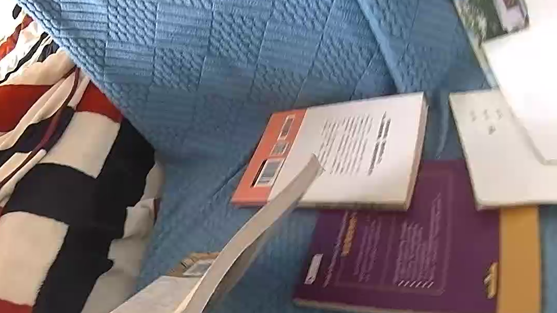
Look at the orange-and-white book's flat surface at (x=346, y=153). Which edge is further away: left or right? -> Left.
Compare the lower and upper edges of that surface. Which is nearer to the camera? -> Lower.
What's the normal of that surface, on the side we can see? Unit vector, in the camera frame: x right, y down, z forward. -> (-0.49, -0.65, -0.58)
